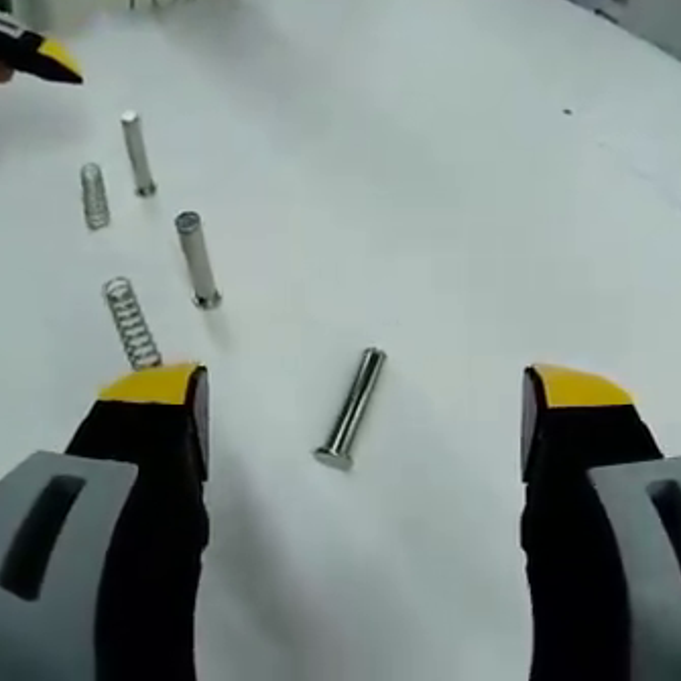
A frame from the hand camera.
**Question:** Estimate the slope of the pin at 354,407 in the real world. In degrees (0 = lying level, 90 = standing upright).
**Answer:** 3 degrees

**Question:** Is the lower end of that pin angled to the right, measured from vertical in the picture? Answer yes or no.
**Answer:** no

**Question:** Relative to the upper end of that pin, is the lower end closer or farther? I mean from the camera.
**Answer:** closer

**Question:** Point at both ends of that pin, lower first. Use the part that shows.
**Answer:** 330,466 and 376,348

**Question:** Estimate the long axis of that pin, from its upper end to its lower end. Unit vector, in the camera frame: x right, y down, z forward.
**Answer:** [-0.34, 0.78, -0.53]

